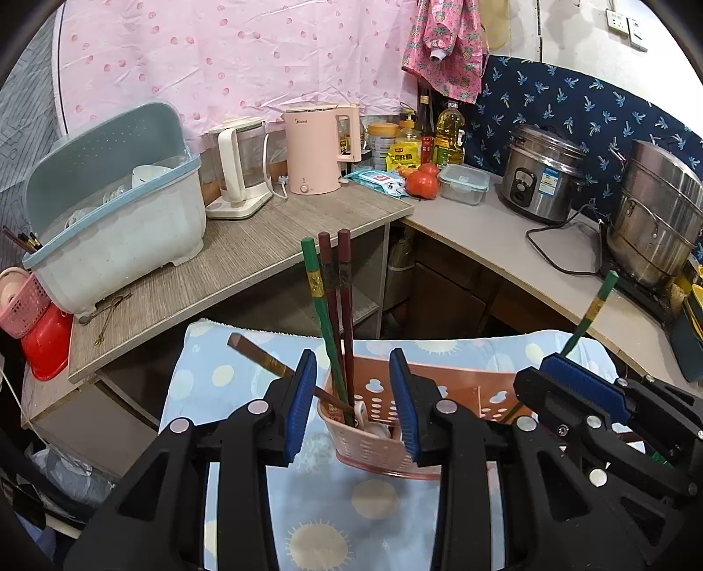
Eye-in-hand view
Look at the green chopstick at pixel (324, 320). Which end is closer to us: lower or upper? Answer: upper
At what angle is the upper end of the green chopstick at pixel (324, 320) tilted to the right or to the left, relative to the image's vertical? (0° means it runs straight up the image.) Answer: 13° left
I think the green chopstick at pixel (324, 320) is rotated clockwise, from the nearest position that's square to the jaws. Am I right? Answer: no
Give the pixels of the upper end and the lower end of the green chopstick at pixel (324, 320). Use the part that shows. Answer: (306, 237) and (344, 402)
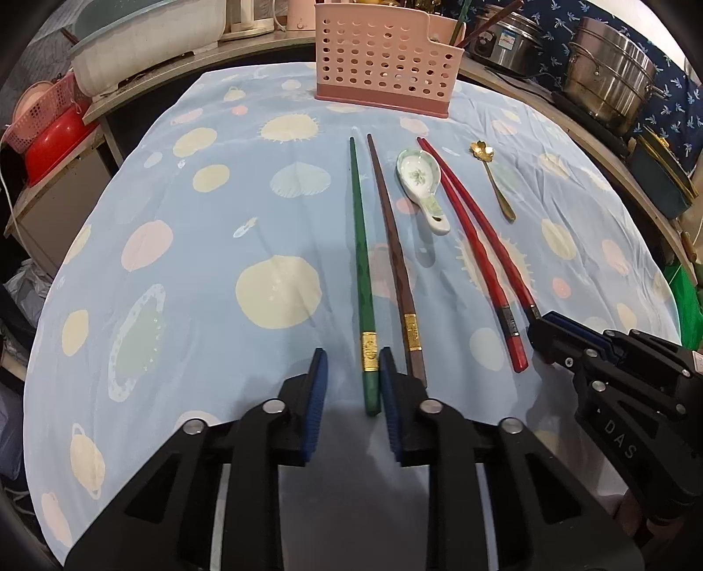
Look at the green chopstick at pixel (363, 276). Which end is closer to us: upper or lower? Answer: lower
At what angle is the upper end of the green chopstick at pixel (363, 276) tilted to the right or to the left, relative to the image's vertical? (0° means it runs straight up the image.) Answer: 5° left
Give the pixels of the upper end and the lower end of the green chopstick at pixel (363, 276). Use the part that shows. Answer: (351, 136) and (373, 416)
